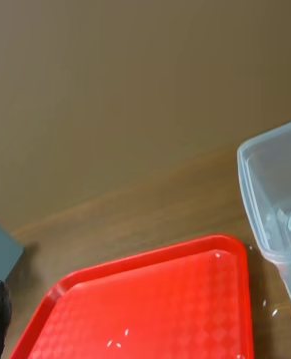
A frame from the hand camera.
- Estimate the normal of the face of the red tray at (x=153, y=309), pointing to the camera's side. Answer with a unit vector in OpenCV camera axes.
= [-0.48, -0.78, -0.40]
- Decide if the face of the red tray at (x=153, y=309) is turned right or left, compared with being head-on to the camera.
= left
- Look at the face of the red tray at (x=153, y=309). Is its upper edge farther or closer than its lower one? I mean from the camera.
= farther
